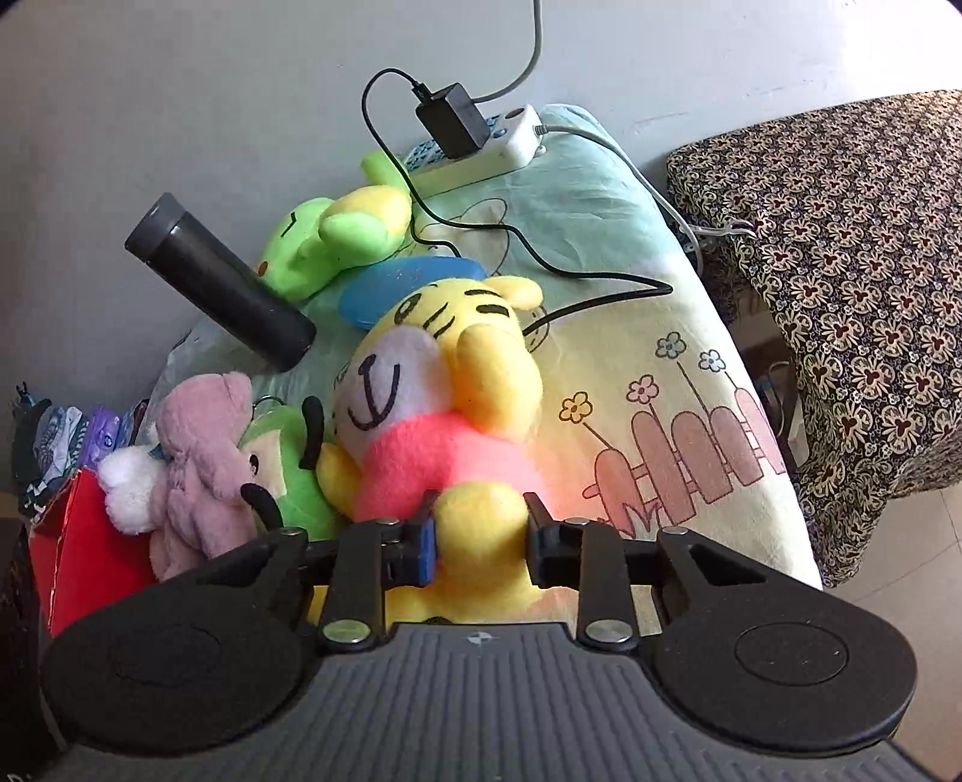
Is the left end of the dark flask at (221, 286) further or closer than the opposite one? Closer.
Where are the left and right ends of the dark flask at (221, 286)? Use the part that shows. (144, 214) and (303, 357)
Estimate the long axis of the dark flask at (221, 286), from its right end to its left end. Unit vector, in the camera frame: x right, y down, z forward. x=-0.47, y=-0.52, z=-0.71
